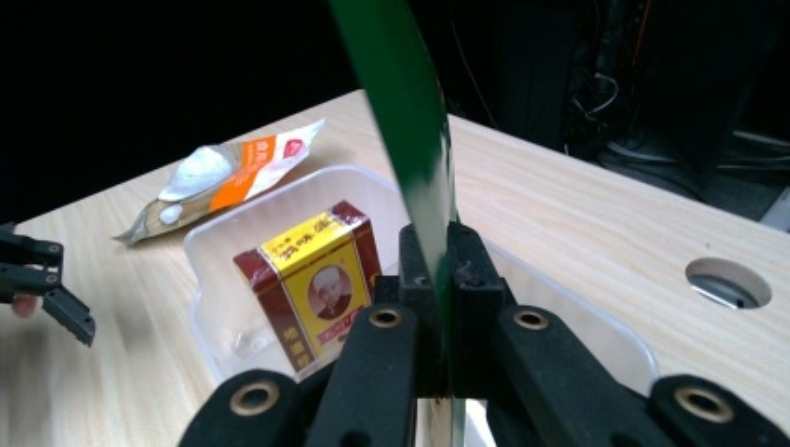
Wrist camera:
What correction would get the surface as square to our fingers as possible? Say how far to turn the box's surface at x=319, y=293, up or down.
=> Turn it 12 deg up
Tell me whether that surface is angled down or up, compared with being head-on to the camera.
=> Down
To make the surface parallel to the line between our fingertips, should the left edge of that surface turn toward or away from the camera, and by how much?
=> Turn it 37 deg away from the camera
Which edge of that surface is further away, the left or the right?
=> Right
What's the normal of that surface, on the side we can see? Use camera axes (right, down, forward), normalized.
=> (0.60, 0.41, -0.69)
